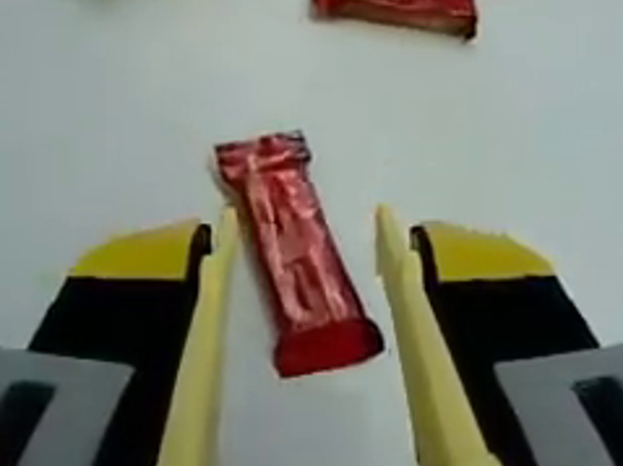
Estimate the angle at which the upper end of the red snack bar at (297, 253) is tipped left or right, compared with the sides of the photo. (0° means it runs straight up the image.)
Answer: left by 18°
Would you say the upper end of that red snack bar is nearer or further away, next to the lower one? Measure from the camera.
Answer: further away
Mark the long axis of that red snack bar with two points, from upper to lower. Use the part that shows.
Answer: (261, 135) and (337, 368)
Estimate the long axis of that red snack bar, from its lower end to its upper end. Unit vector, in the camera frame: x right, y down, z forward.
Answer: x=-0.29, y=-0.90, z=0.34
